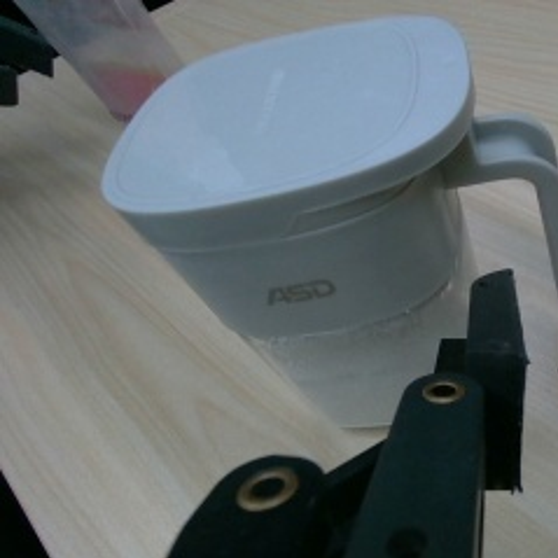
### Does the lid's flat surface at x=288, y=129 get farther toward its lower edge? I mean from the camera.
No.

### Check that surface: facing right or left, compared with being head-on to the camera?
Left.

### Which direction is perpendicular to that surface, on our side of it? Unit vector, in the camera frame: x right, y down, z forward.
x=-0.42, y=-0.62, z=-0.66

